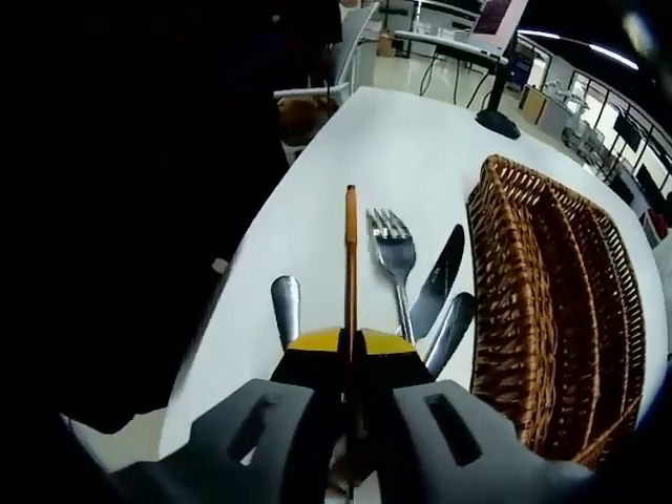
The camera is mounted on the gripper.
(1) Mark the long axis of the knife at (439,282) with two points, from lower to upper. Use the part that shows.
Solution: (411,337) and (461,225)
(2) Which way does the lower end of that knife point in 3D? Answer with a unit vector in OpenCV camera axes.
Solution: [-0.58, 0.69, -0.42]
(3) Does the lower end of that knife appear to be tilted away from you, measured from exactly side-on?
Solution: No.
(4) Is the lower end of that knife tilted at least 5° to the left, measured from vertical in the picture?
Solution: Yes.
